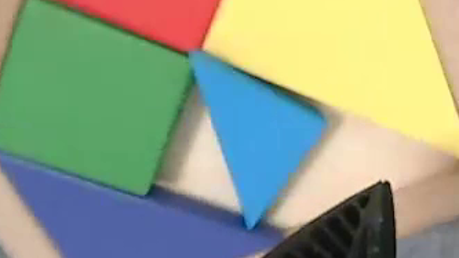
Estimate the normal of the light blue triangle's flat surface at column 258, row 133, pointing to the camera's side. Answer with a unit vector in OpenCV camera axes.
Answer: (-0.11, 0.39, -0.91)
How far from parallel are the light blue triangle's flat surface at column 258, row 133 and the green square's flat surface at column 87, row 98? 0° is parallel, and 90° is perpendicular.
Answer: 1°
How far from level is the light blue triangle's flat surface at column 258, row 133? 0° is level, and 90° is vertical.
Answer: 1°
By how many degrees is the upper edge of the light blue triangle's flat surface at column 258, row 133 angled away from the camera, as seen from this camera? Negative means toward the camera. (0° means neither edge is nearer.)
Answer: -23
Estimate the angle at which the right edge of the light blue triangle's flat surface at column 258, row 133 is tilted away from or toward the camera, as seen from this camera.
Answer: 4° toward the camera
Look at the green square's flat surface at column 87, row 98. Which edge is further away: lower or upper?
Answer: the lower edge
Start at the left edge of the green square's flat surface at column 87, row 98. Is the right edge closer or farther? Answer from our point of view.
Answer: closer
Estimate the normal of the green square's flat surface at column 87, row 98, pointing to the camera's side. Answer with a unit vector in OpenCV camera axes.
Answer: (-0.10, 0.39, -0.92)
